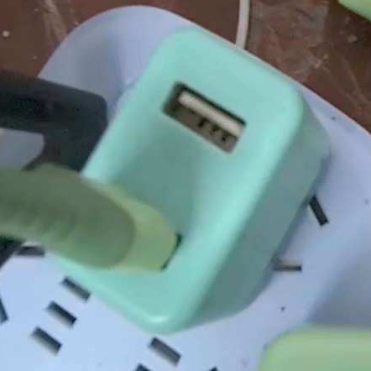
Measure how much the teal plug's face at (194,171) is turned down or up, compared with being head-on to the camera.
up by 10 degrees
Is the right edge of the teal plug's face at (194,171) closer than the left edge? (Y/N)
Y
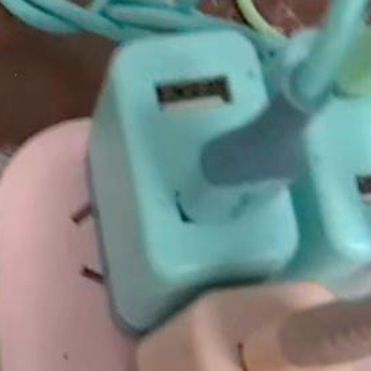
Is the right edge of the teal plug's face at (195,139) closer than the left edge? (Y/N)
N
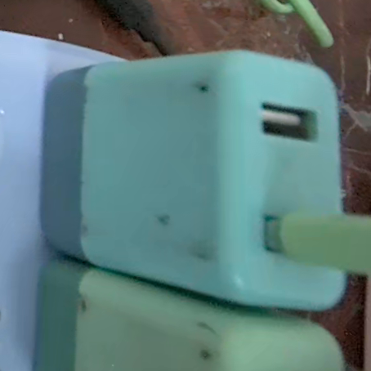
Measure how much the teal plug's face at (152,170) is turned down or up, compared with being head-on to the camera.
up by 5 degrees
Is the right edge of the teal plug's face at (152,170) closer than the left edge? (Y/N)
Y
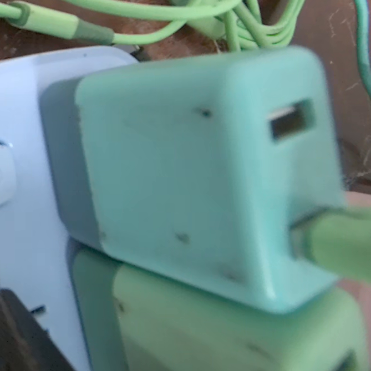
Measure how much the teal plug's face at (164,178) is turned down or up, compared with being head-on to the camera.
down by 23 degrees
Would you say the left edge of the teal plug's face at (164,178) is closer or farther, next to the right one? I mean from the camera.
farther
